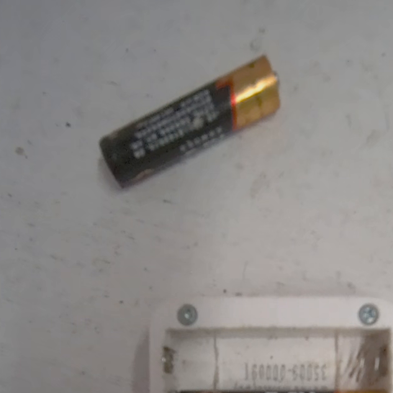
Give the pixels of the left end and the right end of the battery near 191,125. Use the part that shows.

108,168 and 277,79

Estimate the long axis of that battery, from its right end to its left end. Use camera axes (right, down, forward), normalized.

x=-0.91, y=0.41, z=0.06

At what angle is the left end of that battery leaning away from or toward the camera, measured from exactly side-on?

Away by 1 degree

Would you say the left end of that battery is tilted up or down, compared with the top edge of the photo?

Down

